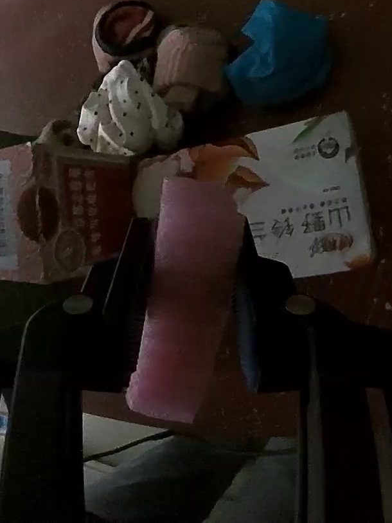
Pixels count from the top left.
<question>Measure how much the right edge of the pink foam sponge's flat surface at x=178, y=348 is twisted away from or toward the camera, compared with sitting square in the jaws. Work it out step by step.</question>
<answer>Normal (right, down, forward): x=0.02, y=0.39, z=-0.92
Line between the fingertips: x=1.00, y=0.00, z=0.02
Result: 0 degrees</answer>
